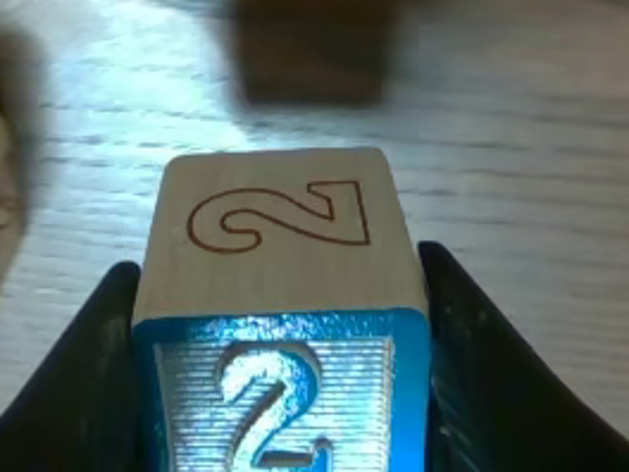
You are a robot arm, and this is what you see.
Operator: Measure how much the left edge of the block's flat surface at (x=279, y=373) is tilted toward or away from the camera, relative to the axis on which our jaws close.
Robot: 1° toward
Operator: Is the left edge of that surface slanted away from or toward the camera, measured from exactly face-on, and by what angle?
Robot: 2° toward
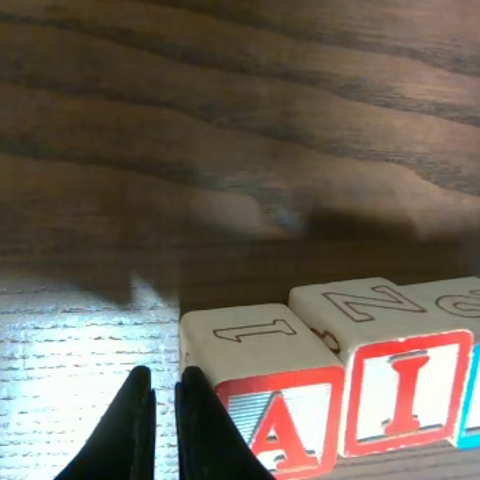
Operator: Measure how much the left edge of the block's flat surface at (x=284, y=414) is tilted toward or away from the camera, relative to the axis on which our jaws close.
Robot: 10° toward
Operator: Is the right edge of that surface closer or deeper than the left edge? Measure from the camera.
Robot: deeper
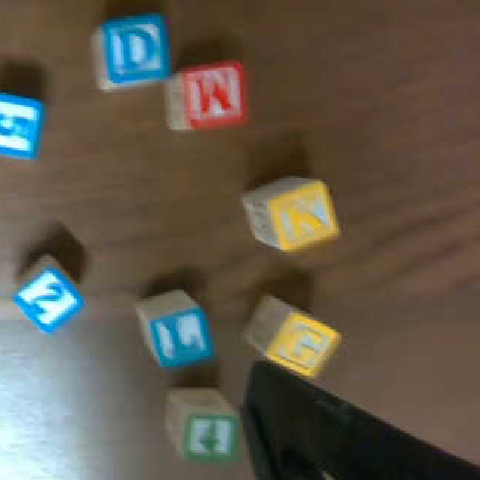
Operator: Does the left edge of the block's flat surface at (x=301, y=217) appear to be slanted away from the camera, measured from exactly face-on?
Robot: no
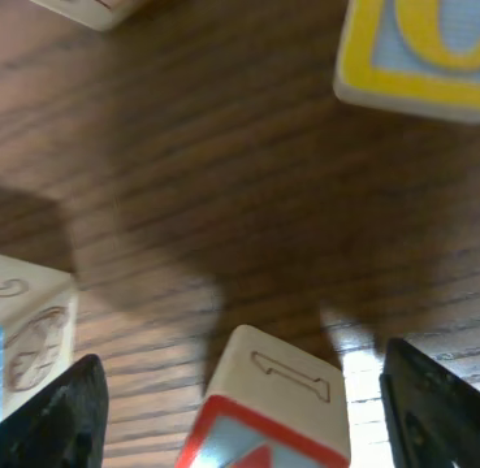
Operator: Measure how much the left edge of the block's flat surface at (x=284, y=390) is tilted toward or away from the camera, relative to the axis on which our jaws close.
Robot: 22° toward
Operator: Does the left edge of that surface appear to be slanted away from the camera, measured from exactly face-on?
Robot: no
